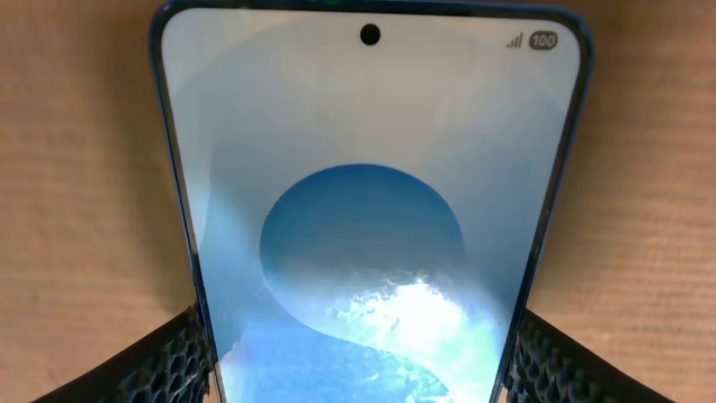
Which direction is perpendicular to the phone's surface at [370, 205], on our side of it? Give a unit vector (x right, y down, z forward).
x=-0.04, y=0.41, z=-0.91

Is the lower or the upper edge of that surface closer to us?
Upper

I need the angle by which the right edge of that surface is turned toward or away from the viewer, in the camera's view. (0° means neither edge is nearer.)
0 degrees

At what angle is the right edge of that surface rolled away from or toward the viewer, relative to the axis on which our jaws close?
Toward by 2 degrees

